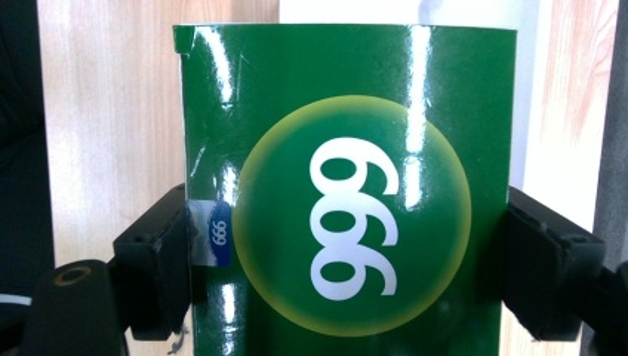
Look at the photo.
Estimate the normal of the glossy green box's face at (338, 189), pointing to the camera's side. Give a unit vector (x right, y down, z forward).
(0.03, 0.12, -0.99)
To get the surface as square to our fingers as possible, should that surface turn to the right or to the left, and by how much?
turn it to the left by 1°
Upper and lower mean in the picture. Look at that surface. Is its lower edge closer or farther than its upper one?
farther
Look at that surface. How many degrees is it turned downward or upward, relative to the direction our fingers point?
upward by 10°
